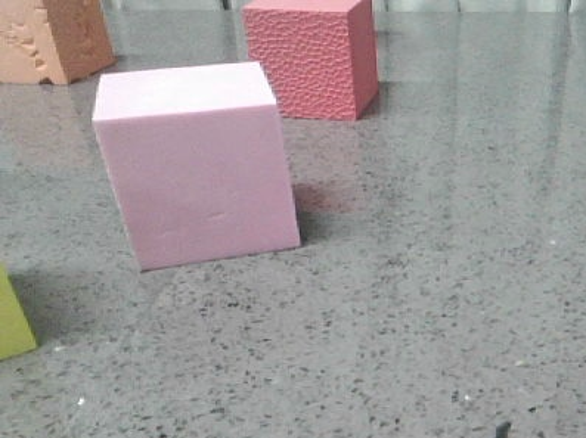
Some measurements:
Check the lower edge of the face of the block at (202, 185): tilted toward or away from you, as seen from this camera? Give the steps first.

Normal (right, down, forward): [0.14, 0.41, -0.90]
Result: away

